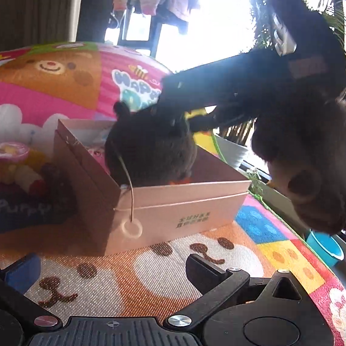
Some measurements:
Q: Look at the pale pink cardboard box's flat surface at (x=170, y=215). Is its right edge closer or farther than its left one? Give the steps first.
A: Normal (right, down, forward): (0.61, 0.45, -0.65)
Result: Farther
